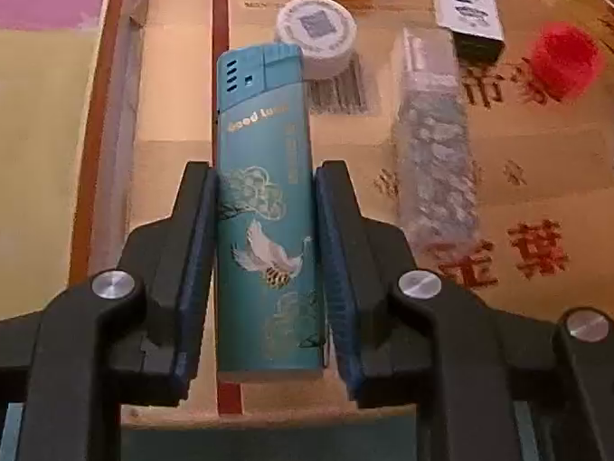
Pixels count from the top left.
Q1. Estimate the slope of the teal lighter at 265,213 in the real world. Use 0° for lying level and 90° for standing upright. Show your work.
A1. Ends: lower 275,380; upper 255,44
Axis, upper to lower (right, down, forward): (0.09, 0.95, -0.31)
Up: (0.14, -0.39, -0.91)
Result: 4 deg

